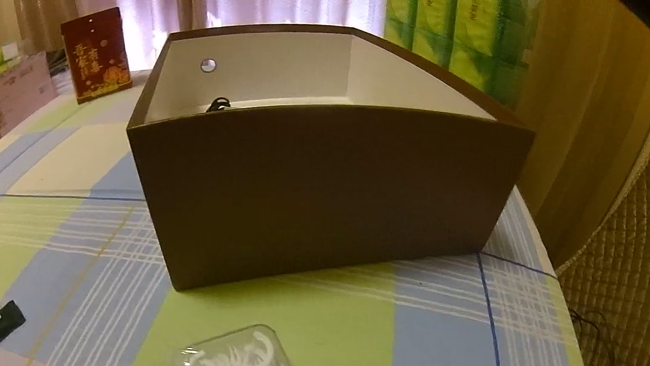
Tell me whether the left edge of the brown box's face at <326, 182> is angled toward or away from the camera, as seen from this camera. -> Toward the camera
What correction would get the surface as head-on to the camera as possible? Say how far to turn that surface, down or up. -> Turn it up by 35 degrees
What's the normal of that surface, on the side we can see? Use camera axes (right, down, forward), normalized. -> [0.28, 0.55, -0.79]
